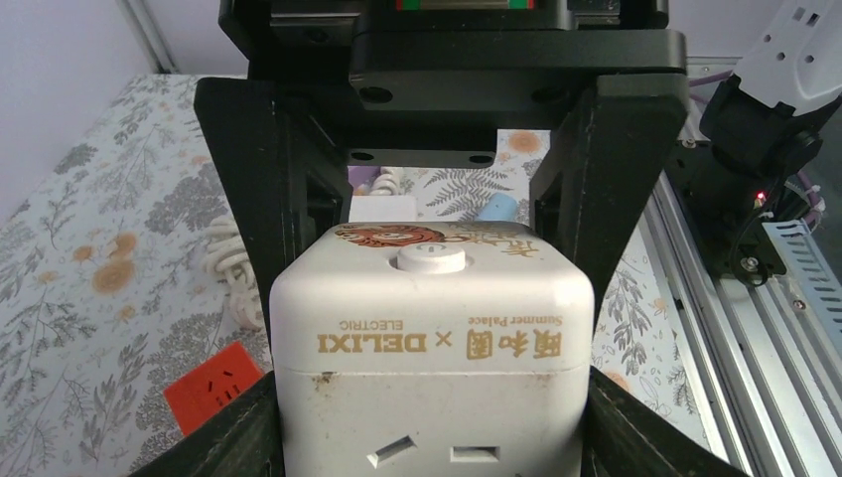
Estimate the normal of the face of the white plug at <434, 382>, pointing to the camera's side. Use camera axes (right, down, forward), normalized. x=0.00, y=0.22, z=-0.98
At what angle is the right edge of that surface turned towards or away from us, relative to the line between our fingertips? Away by 1°.
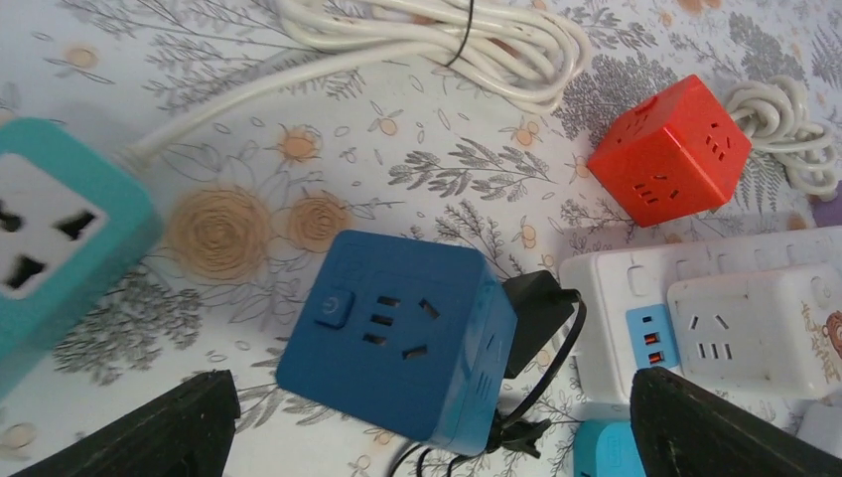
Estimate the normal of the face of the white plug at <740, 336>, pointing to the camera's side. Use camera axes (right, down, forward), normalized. x=-0.89, y=0.07, z=-0.45
